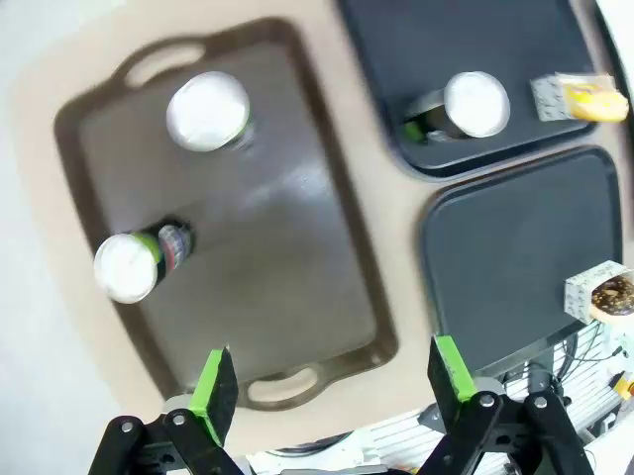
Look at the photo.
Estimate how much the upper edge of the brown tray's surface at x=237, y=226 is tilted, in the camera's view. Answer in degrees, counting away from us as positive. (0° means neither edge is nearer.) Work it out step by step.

Normal (right, down, forward): x=0.08, y=0.21, z=-0.97
Result: -10

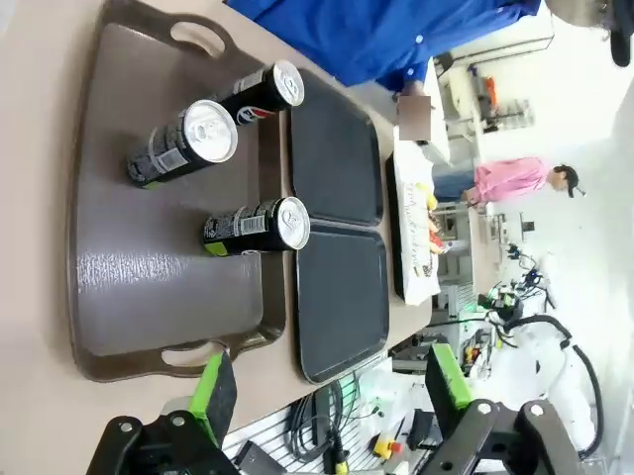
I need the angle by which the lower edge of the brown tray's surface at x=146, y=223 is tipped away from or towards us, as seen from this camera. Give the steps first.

Normal (right, down, forward): x=0.82, y=-0.08, z=-0.56
Result: Towards us by 7°.

